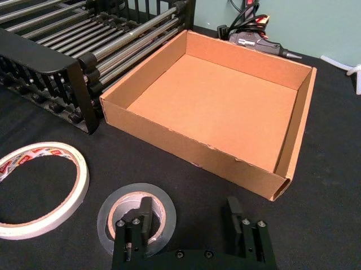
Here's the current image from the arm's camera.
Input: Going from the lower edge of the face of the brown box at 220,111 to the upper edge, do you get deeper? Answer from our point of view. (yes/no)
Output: yes
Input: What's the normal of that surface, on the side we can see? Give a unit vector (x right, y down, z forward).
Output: (0.05, -0.66, -0.75)
